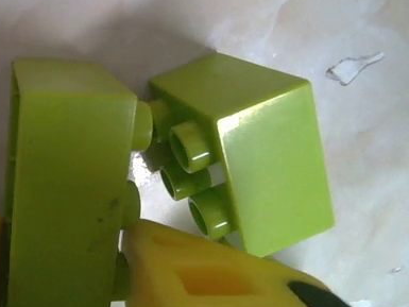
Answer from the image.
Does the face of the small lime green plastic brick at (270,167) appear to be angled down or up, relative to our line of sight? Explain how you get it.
Normal (right, down, forward): x=0.43, y=0.37, z=-0.82
Result: Down.
